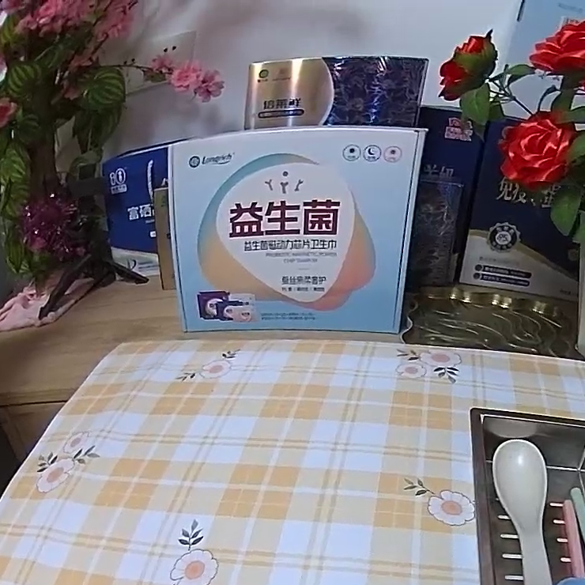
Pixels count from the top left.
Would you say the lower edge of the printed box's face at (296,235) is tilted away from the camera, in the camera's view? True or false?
True.

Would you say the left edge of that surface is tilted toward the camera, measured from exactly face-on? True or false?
False.

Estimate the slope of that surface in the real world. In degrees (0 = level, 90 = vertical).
89 degrees.

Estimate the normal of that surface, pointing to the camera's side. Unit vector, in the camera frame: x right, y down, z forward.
(-0.24, 0.37, -0.90)

